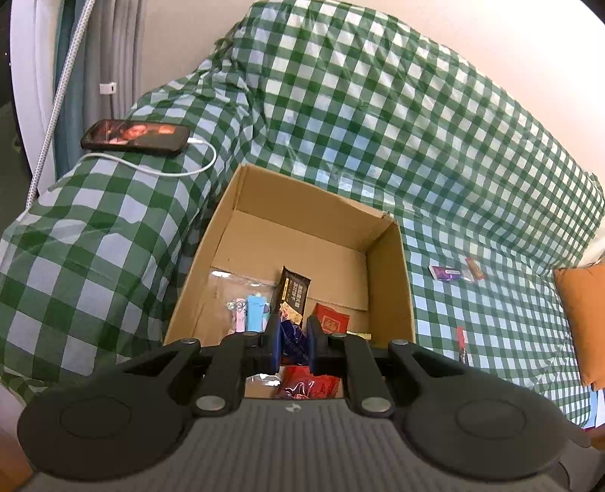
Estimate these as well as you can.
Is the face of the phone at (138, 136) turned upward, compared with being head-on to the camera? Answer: yep
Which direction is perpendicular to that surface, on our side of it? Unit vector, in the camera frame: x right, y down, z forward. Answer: x=0.34, y=-0.61, z=-0.72
